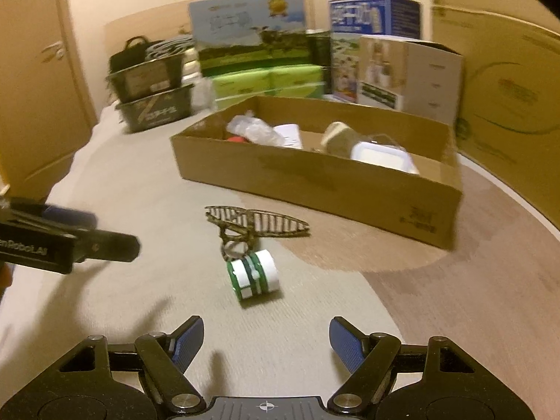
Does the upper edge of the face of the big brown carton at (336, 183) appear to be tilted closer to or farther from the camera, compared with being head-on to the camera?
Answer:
Closer.
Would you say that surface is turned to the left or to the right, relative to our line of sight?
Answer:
Left.
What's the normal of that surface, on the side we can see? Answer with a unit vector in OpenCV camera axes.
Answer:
(-0.46, 0.56, -0.69)
